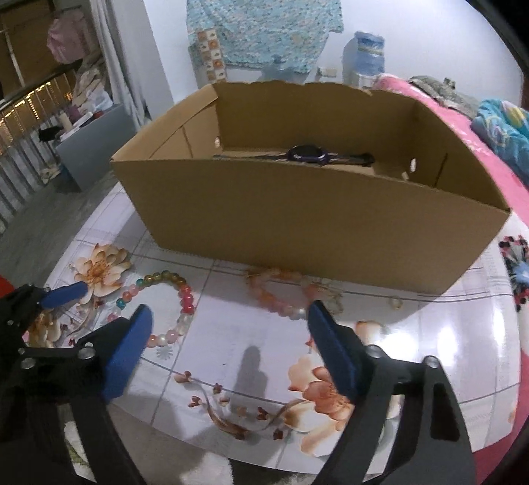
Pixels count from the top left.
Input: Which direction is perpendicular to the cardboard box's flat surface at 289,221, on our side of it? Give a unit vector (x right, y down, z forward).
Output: x=-0.23, y=0.79, z=-0.57
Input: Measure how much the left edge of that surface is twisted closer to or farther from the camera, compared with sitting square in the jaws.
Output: 19° farther
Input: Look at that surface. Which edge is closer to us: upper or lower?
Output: upper
